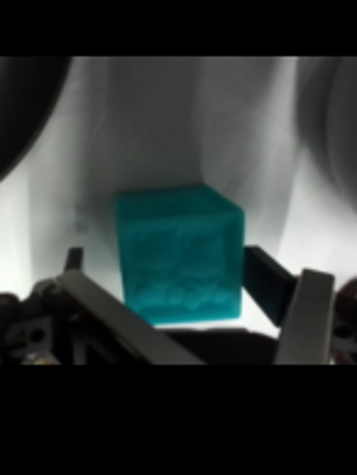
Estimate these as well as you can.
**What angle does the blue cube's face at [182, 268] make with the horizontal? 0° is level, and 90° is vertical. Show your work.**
Normal (right, down, forward): [0.22, 0.33, -0.92]
Up: [0.24, 0.37, -0.90]
Result: 3 degrees.

